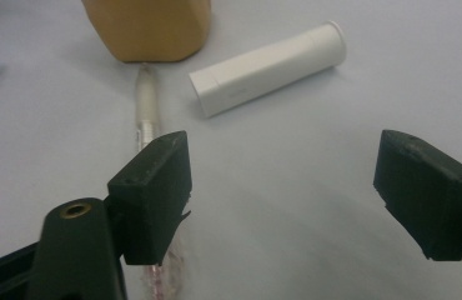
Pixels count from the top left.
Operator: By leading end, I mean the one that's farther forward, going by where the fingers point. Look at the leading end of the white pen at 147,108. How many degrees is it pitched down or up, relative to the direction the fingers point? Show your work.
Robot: Ends: upper 145,64; lower 148,150
Axis, lower to upper (right, down, forward): [-0.18, -0.83, 0.53]
Fingers: [0.11, -0.31, 0.94]
Result: 40° up
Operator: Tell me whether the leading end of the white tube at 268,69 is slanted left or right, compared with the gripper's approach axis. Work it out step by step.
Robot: Ends: right 344,40; left 198,97
Axis, left to right (right, down, forward): [0.91, -0.40, 0.06]
Fingers: [0.11, -0.31, 0.94]
Result: right
